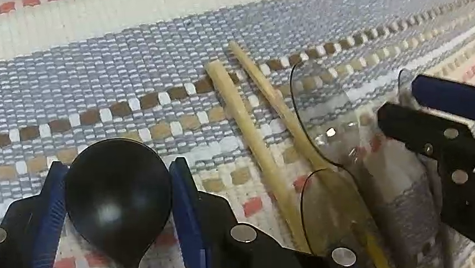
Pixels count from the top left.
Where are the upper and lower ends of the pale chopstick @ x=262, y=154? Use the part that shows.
x=209, y=61 and x=308, y=250
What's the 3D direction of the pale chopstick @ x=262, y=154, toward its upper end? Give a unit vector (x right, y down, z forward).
x=-0.49, y=-0.87, z=0.07
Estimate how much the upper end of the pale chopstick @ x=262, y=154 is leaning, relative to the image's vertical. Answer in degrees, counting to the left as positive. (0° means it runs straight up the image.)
28
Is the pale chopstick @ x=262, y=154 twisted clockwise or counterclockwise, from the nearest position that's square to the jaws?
CCW.
